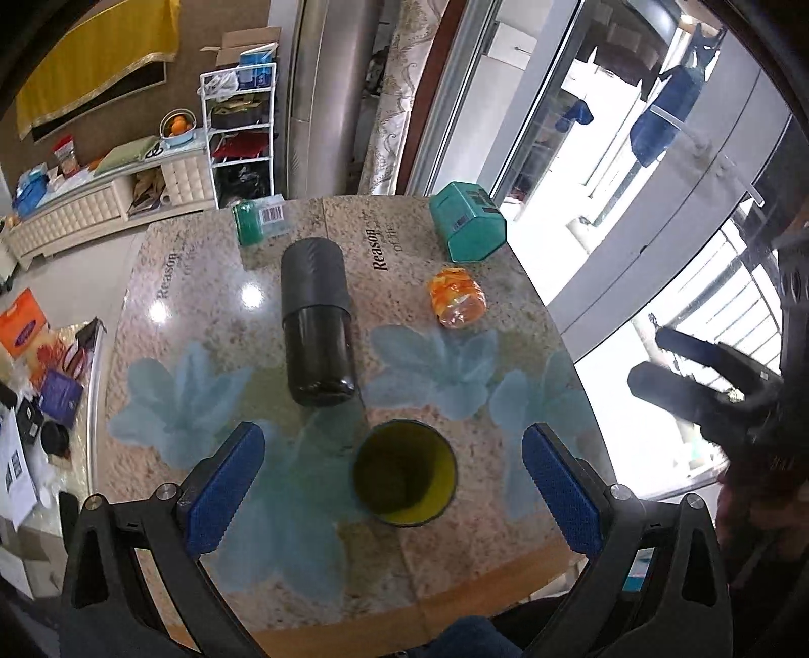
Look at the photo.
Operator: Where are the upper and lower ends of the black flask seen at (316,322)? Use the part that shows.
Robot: (311,237) and (326,406)
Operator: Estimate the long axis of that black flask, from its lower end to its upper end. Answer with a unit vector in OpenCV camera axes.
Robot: [-0.19, -0.92, 0.35]
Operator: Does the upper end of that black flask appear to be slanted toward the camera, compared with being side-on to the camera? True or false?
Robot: false
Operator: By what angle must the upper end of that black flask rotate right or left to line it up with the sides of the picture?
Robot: turn it right by 5°
